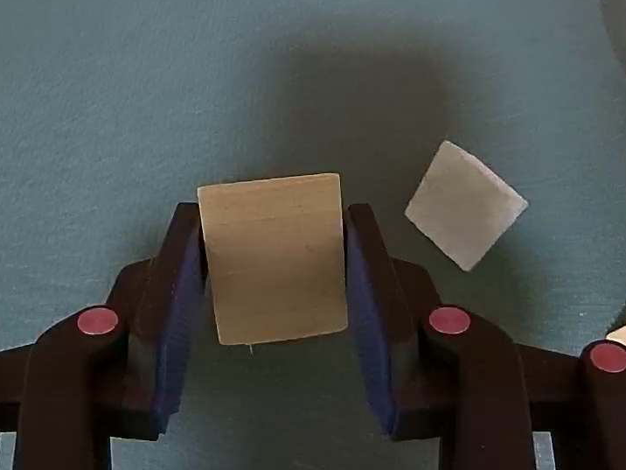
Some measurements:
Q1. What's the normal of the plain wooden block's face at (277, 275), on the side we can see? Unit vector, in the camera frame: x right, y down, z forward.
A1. (0.06, 0.48, -0.88)

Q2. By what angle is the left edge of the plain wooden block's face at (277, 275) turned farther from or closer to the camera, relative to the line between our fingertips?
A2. 1° farther.

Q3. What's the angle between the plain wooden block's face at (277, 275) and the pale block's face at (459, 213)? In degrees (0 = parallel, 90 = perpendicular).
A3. 53°.

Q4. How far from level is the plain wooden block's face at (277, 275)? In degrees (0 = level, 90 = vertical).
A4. 57°.

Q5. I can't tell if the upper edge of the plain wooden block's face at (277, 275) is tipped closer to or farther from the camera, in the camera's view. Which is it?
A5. Closer.

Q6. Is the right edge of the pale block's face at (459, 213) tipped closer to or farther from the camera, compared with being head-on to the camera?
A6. Closer.

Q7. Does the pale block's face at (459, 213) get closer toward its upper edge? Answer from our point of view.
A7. Yep.

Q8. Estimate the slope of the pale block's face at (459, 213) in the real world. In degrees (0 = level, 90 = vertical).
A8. 89°.

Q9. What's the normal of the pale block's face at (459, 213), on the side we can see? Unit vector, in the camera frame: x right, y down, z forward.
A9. (-0.71, 0.57, -0.42)

